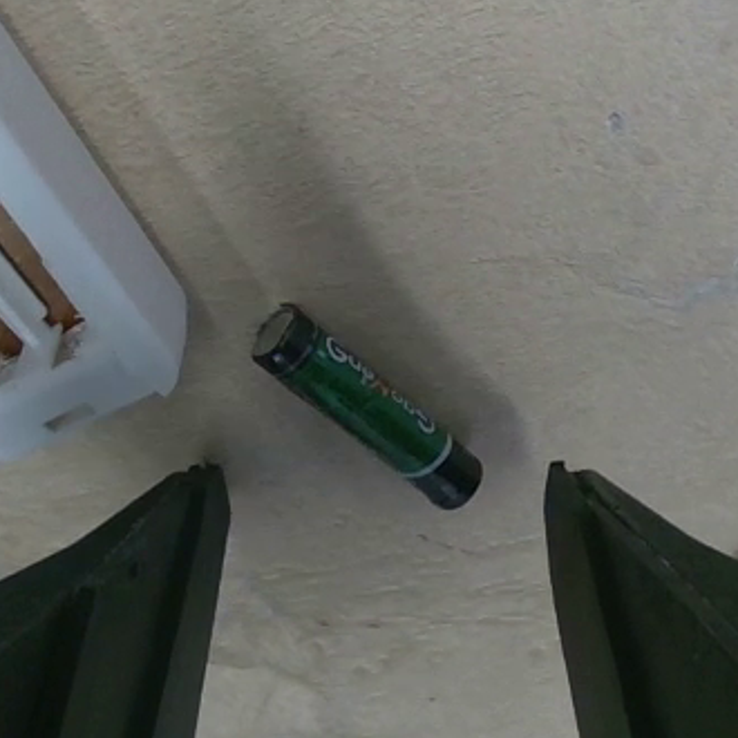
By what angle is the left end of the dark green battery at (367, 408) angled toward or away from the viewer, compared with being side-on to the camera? 29 deg toward
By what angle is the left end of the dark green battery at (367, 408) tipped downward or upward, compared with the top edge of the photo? 39 deg up
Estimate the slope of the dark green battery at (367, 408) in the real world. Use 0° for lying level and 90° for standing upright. 2 deg
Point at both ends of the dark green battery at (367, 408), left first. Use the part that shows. (264, 323) and (473, 494)
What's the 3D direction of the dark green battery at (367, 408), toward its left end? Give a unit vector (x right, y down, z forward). (-0.68, -0.57, -0.45)
